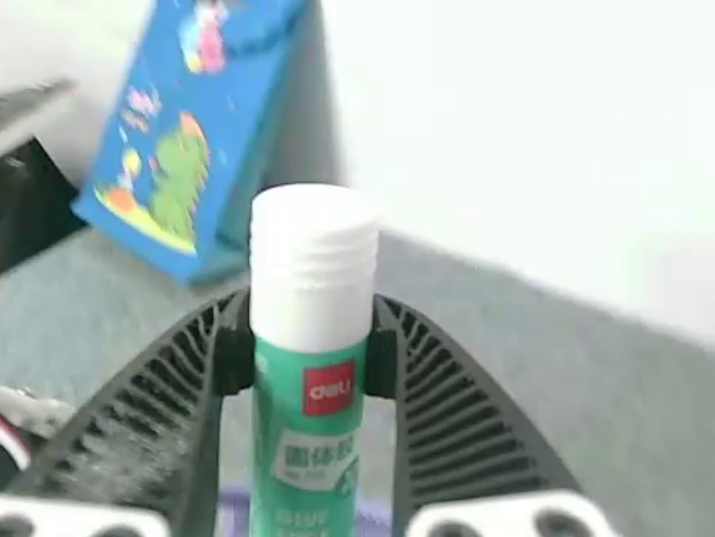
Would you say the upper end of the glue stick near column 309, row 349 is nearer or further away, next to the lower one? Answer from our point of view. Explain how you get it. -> Ends: upper column 313, row 184; lower column 303, row 536
Axis, lower to upper (right, down, forward): (0.04, -0.92, -0.39)
Result: Nearer
